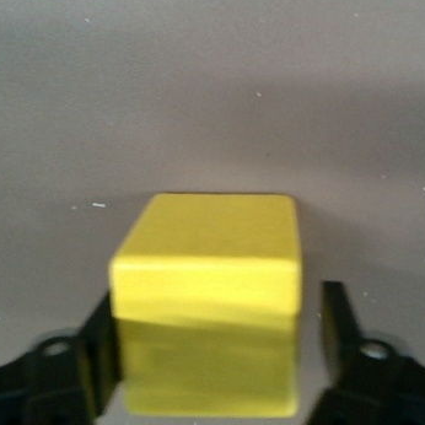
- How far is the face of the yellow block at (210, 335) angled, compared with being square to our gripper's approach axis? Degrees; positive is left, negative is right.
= 2
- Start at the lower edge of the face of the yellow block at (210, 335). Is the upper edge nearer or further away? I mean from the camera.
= nearer
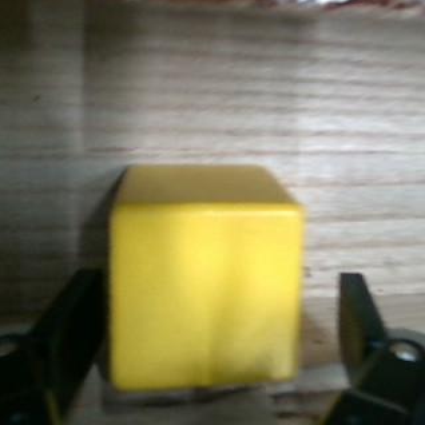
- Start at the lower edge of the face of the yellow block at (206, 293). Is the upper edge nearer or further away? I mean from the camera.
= nearer
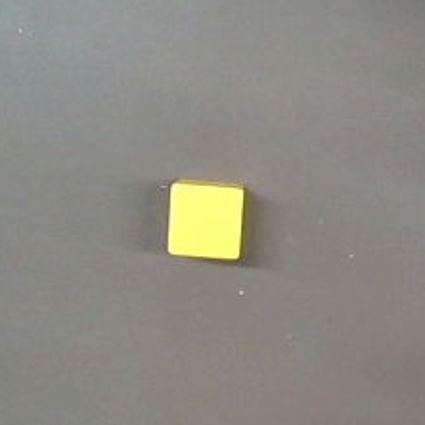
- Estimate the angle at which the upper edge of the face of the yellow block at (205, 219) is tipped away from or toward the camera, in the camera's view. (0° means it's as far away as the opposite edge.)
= toward by 4°
